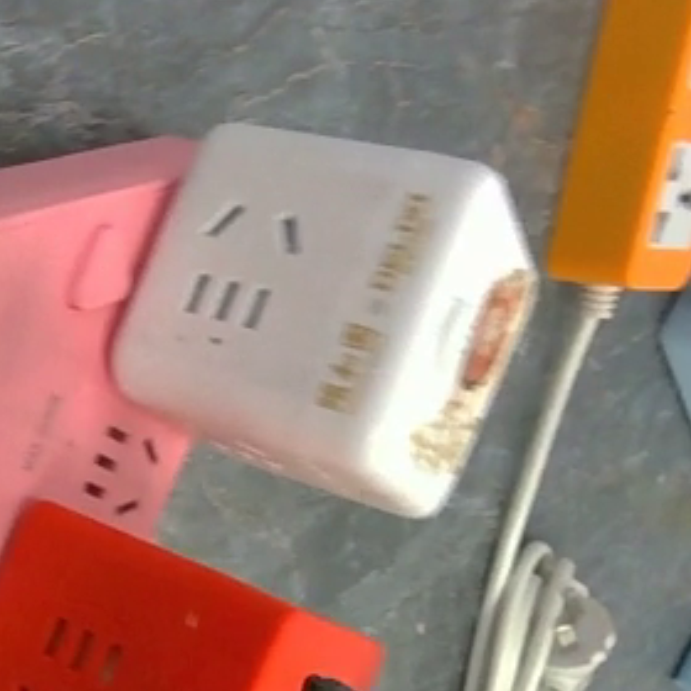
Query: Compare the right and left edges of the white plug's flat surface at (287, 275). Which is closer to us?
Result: the right edge
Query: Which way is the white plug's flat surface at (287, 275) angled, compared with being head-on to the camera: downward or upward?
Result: upward
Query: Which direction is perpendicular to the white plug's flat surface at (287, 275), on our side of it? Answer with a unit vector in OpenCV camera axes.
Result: x=-0.31, y=-0.34, z=-0.89
